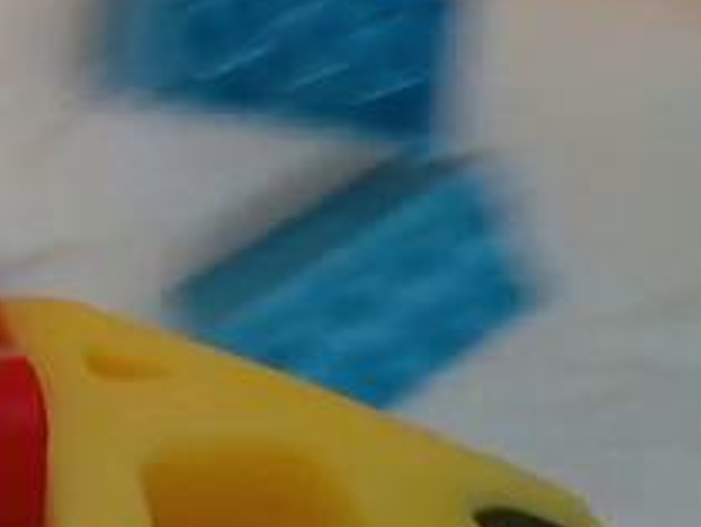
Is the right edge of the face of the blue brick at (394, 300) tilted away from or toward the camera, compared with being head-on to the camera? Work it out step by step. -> Normal (right, down, forward): x=0.61, y=0.18, z=-0.77
Result: Away.
